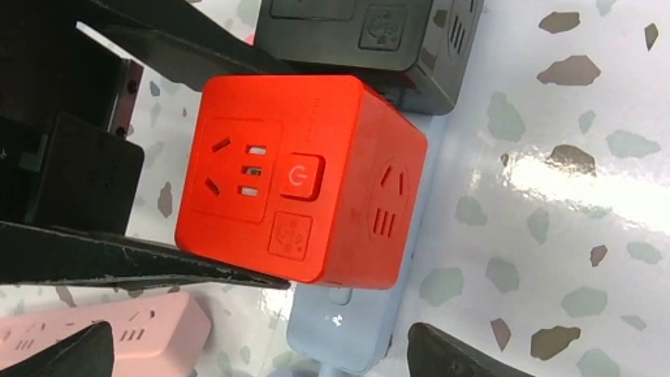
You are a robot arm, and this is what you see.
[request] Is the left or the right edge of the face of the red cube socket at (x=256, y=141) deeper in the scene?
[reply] Left.
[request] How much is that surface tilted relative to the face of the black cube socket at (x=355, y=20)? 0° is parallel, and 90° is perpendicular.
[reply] 7°.
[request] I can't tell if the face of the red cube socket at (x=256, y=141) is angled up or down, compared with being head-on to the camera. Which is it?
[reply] Up.
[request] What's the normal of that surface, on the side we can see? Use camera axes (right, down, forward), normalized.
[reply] [-0.45, -0.19, -0.87]
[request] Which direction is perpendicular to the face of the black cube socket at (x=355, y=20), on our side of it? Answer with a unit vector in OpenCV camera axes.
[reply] [-0.40, -0.09, -0.91]
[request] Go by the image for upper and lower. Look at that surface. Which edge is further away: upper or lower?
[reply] Upper.
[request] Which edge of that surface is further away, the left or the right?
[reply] Left.
